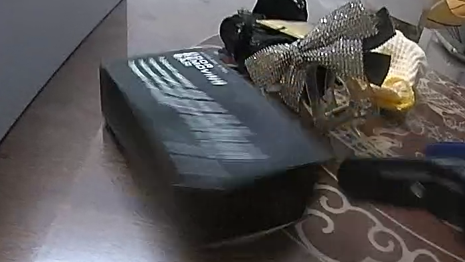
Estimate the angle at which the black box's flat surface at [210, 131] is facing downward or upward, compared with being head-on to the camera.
56° upward

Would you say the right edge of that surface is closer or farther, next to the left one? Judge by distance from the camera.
farther

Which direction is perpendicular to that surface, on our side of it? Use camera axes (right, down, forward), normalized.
[0.16, -0.82, -0.55]

